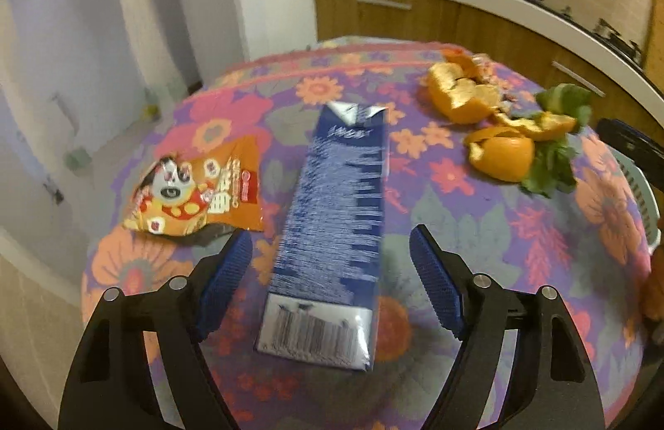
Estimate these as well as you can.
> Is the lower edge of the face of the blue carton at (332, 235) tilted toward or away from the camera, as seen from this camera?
Toward the camera
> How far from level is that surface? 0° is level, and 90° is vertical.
2°
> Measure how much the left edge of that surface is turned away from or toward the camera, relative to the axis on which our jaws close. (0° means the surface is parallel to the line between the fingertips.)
Away from the camera by 2°
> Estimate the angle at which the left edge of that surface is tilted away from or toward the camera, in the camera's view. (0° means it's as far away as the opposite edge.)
Away from the camera by 1°
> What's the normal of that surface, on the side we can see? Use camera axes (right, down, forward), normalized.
[-0.02, -0.50, -0.86]
